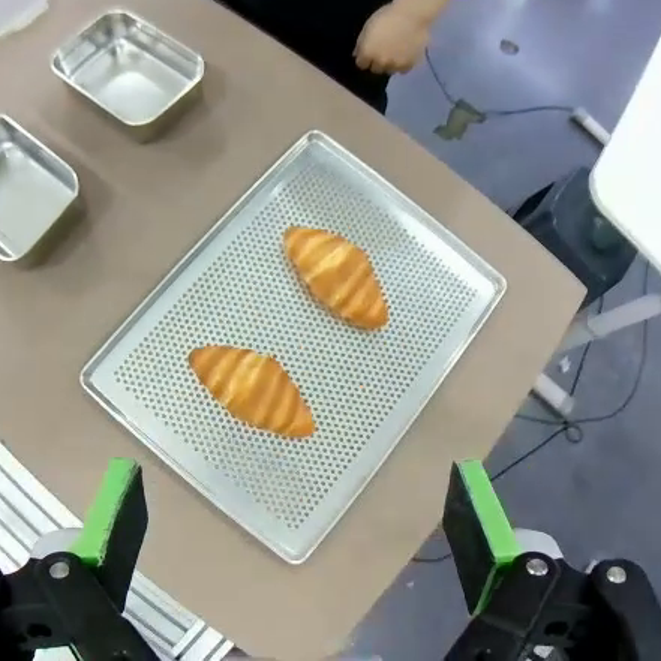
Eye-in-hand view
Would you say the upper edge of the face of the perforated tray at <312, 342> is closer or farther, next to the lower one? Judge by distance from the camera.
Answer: farther
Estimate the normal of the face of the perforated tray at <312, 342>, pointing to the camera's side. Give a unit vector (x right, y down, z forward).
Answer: (0.15, -0.21, -0.97)
